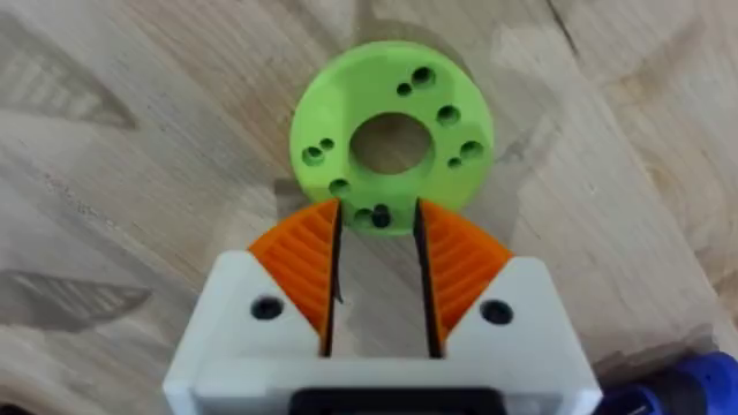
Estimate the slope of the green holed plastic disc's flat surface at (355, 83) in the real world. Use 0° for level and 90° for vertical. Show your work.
Normal (right, down, forward): [-0.02, 0.51, -0.86]
Up: [0.00, 0.50, -0.87]
Result: 1°
